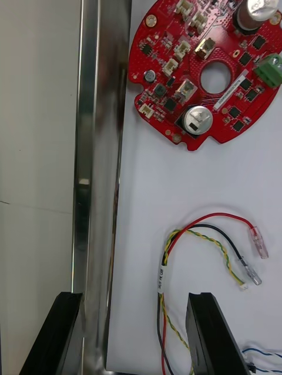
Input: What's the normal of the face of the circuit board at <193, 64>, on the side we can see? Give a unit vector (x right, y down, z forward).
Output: (-0.04, 0.31, -0.95)
